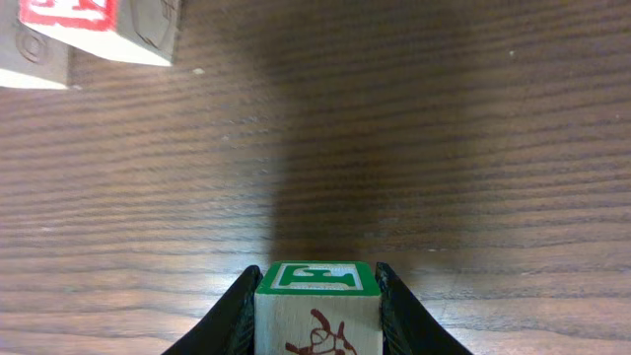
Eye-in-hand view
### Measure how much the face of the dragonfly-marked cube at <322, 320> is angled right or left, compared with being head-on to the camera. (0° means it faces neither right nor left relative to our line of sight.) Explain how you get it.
Normal (right, down, forward): [0.06, -0.01, -1.00]
Result: 5 degrees right.

